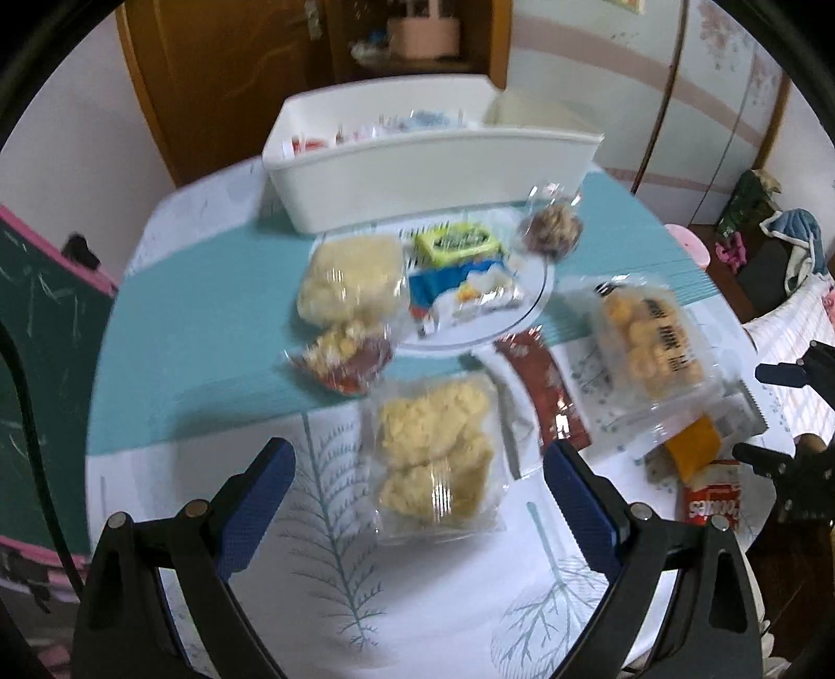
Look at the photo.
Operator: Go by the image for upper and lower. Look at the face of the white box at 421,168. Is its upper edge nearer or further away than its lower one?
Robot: Nearer
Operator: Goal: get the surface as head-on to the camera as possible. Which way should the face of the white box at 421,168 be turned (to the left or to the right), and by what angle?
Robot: Turn it 17 degrees left
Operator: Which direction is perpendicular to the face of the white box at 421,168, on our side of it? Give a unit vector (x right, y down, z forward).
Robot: (0.25, 0.86, -0.45)
